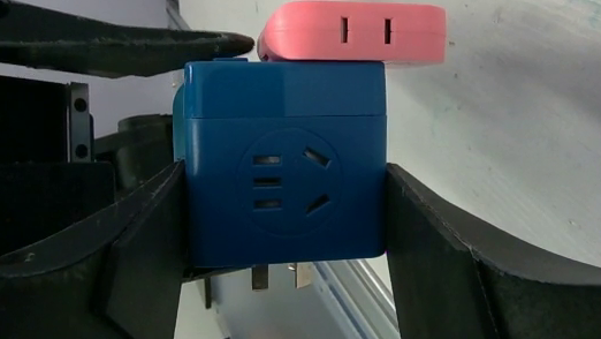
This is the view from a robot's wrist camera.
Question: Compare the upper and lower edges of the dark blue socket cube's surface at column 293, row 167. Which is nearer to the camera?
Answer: upper

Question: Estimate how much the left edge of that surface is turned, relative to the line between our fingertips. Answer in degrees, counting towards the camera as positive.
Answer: 7

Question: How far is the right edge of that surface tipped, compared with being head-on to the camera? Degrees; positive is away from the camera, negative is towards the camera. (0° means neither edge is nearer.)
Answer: 7

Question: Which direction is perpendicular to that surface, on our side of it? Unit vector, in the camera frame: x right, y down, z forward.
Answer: x=0.14, y=0.19, z=-0.97

